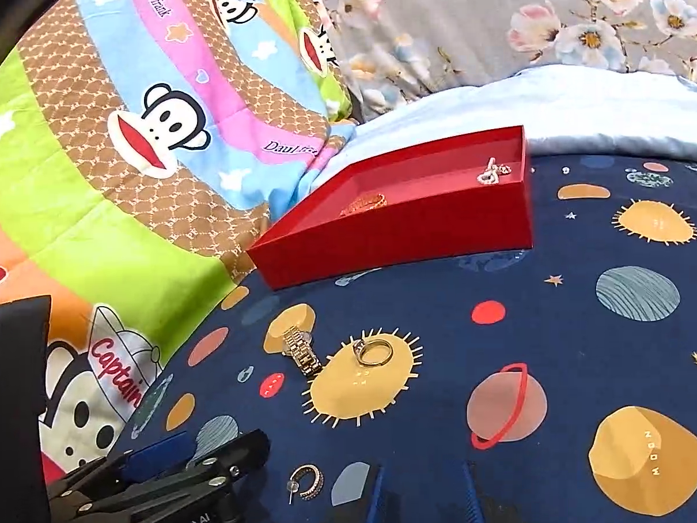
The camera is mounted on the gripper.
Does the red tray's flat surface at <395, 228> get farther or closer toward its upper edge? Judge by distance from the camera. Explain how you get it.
Normal (right, down, forward): [-0.37, 0.55, -0.75]
Result: Closer
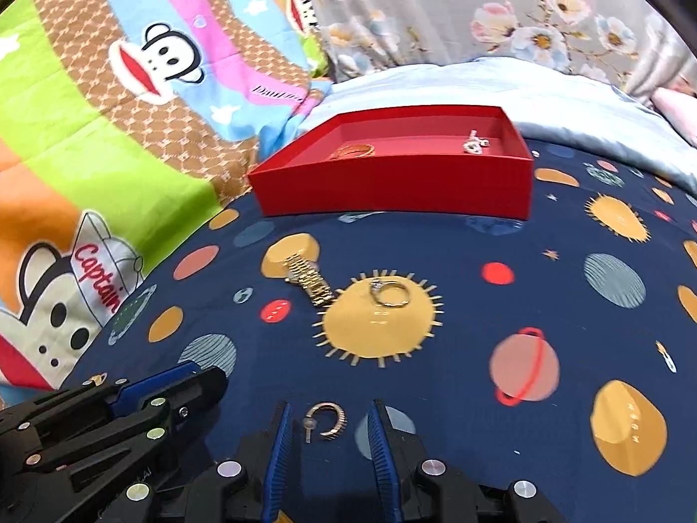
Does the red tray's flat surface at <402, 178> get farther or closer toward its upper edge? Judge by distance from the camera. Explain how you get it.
Normal (right, down, forward): [-0.33, 0.64, -0.70]
Result: Closer
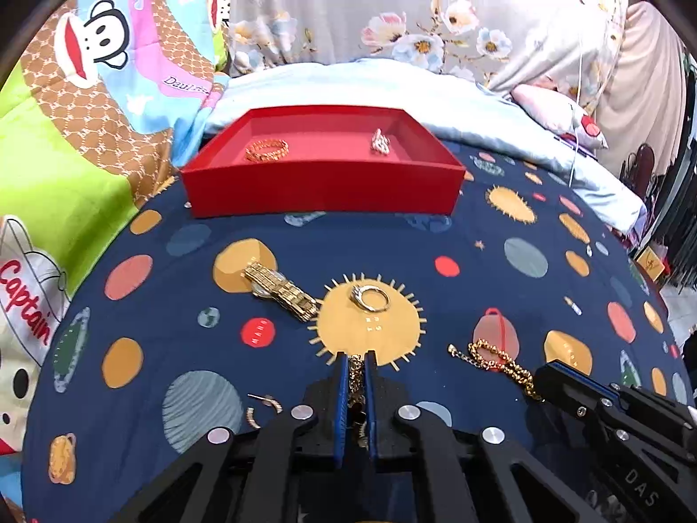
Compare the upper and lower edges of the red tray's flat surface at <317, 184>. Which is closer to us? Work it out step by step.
Normal (right, down, forward): [0.07, 0.70, -0.71]
Result: Upper
